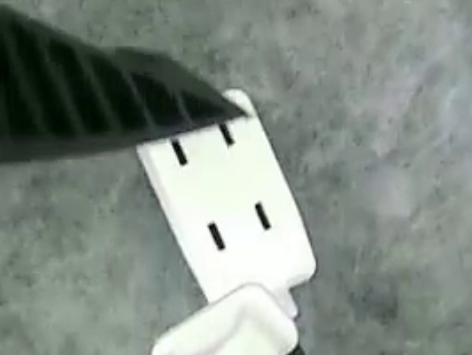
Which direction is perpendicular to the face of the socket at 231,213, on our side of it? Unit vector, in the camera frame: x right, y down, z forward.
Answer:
x=0.11, y=-0.11, z=-0.99
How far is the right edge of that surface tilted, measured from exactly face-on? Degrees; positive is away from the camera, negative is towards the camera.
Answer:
6
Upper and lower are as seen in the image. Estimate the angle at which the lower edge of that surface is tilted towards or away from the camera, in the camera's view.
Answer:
Towards by 3°.
